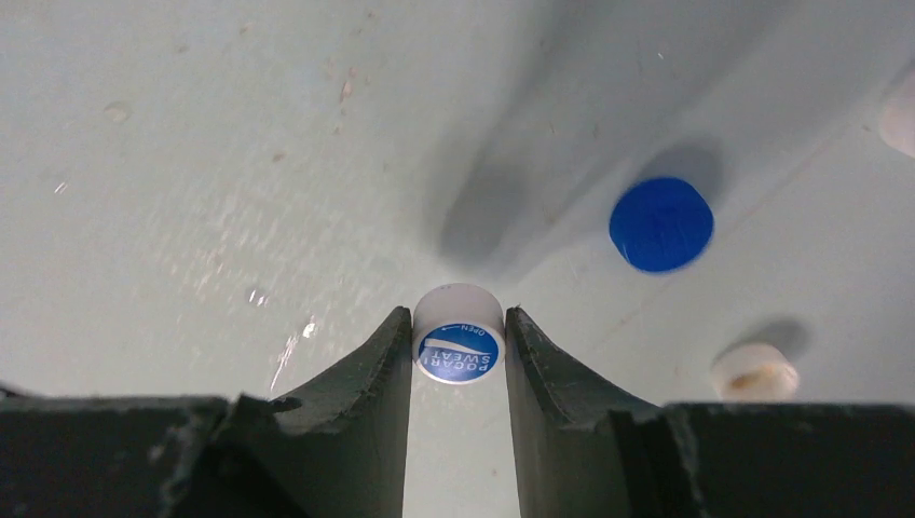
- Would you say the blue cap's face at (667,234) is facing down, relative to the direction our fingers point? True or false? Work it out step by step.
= Normal (right, down, forward): (-0.12, 0.45, -0.88)
Fingers: (0.00, -0.77, 0.64)
Result: False.
